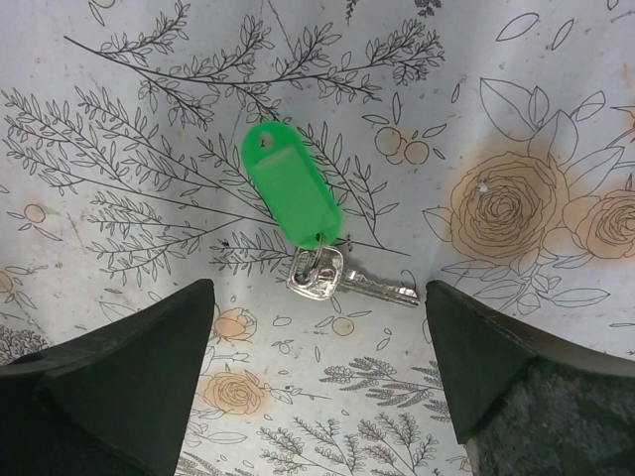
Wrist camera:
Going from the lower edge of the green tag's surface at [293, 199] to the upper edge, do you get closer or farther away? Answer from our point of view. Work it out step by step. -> Normal (right, down, forward): x=-0.07, y=0.35, z=-0.94
Result: closer
